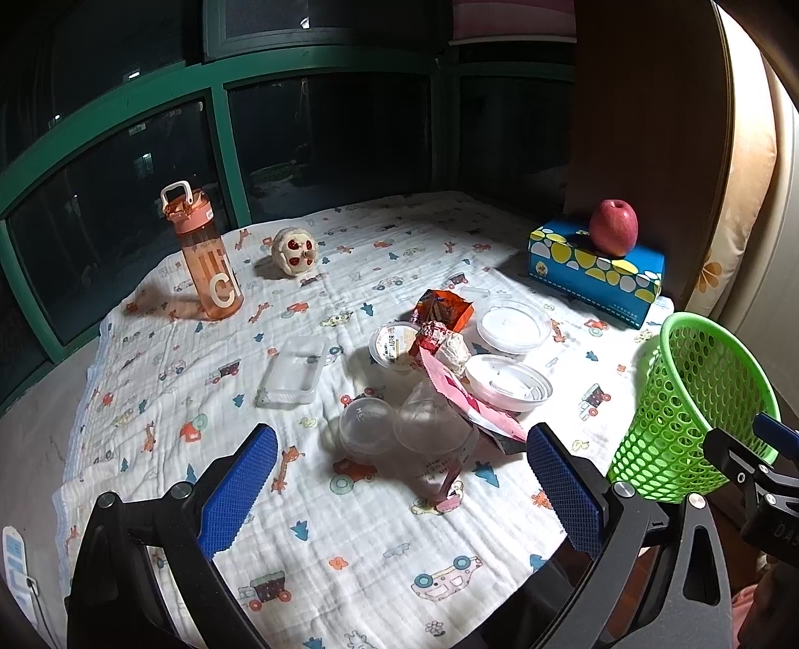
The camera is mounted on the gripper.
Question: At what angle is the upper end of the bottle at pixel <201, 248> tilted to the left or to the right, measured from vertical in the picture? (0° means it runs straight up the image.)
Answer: left by 21 degrees

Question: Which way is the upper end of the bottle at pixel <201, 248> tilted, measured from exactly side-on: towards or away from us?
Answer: towards

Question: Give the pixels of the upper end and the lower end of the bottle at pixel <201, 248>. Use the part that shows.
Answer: <178, 180> and <230, 316>

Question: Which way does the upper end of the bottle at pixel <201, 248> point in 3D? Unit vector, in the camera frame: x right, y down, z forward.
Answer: x=-0.08, y=-0.77, z=-0.64

